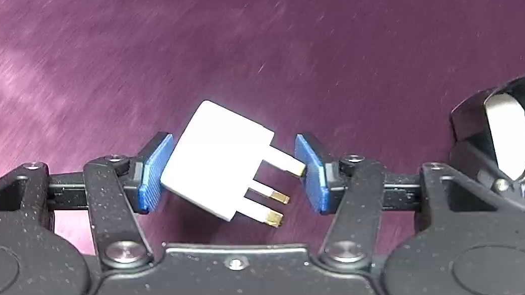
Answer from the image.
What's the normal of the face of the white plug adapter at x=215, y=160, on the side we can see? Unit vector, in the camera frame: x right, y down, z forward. x=0.15, y=-0.12, z=-0.98
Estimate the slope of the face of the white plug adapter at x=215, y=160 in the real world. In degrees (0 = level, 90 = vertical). 2 deg
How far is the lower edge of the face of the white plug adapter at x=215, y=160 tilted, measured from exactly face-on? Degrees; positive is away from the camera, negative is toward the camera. -5
